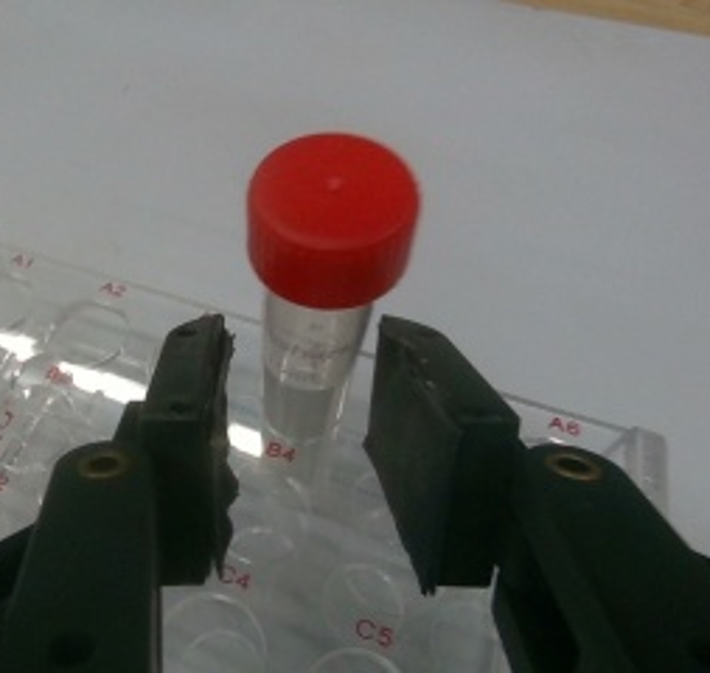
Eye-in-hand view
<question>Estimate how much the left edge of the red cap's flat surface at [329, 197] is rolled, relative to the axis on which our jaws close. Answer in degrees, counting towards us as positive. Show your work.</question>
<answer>Normal (right, down, forward): (0.06, -0.47, -0.88)
Line between the fingertips: (0.98, 0.01, 0.19)
Result: -6</answer>
